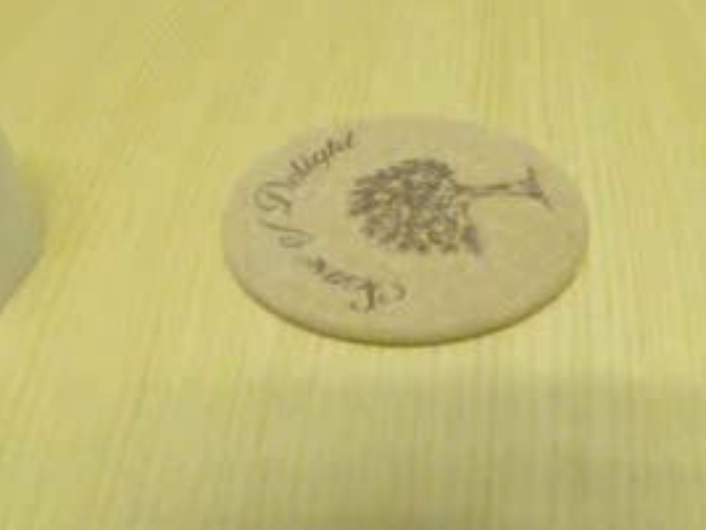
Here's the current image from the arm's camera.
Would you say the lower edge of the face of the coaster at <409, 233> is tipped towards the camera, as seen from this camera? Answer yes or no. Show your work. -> Normal (right, down, forward): (-0.08, -0.65, -0.76)
Result: Yes
